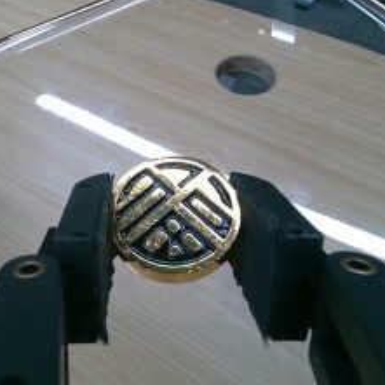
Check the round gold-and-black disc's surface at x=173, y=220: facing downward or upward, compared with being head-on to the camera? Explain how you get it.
Normal (right, down, forward): x=0.01, y=-0.40, z=-0.92
Result: Up.

